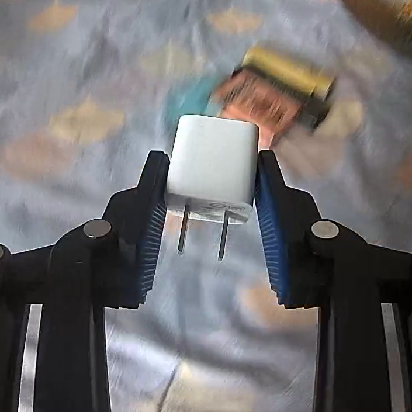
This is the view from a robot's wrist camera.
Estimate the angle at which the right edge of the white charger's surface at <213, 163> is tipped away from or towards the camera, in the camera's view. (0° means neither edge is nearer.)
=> 3° away
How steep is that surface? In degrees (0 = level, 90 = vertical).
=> 13°
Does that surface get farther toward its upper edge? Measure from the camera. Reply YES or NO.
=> YES
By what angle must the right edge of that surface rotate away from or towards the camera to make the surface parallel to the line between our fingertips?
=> Turn it 1° towards the camera
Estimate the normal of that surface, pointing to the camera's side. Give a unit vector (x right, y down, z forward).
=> x=0.02, y=-0.24, z=-0.97
